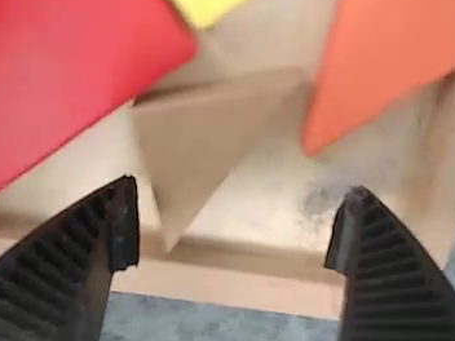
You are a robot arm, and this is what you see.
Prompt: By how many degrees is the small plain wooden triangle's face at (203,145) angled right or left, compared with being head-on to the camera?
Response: 1° right

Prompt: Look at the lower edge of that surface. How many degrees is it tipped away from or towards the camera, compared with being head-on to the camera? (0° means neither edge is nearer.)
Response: 24° away

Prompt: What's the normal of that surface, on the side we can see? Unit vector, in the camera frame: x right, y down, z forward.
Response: (0.05, 0.45, -0.89)

